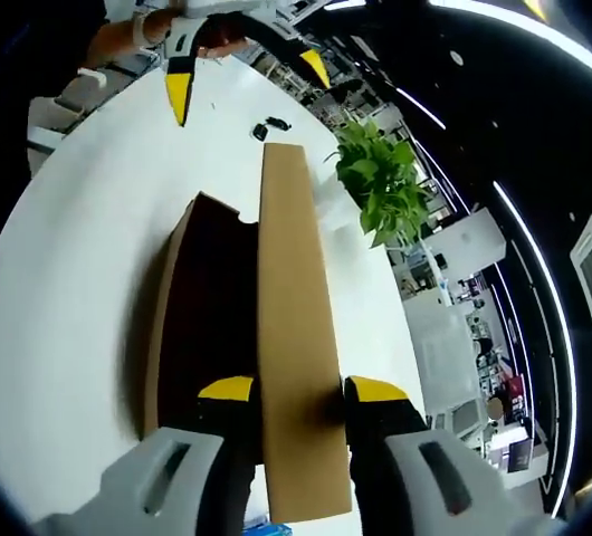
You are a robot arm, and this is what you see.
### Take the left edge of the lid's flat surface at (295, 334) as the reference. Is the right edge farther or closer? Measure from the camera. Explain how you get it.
Normal (right, down, forward): x=0.14, y=-0.57, z=-0.81
Result: Farther.

